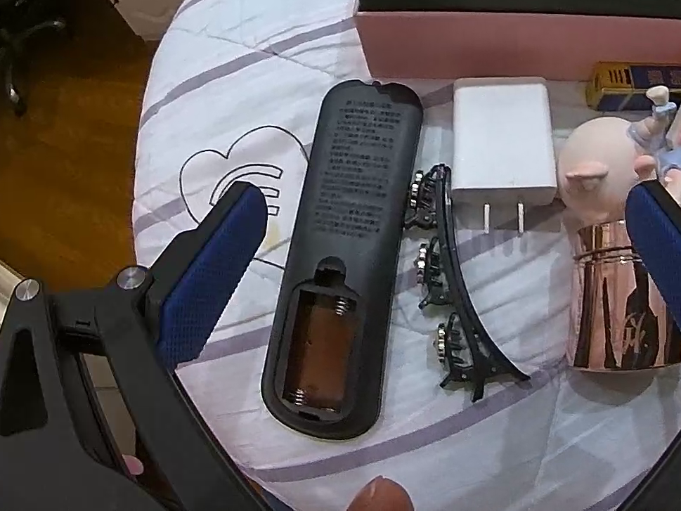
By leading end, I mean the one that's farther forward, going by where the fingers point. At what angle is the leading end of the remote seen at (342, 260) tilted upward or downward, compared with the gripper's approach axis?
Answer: up by 39 degrees
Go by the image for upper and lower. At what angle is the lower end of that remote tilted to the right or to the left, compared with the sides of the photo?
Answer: left by 10 degrees
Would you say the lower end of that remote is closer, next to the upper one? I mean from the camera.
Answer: yes
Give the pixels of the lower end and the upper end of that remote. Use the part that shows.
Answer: (315, 438) and (378, 79)
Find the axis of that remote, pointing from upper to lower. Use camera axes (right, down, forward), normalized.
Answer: [-0.19, 0.97, -0.13]
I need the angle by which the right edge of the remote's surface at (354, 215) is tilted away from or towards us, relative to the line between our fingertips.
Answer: towards by 2 degrees
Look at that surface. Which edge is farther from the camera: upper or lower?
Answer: upper
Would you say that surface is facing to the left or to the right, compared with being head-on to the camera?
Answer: left
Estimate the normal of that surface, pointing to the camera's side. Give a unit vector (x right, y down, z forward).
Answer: [-0.23, -0.19, -0.95]
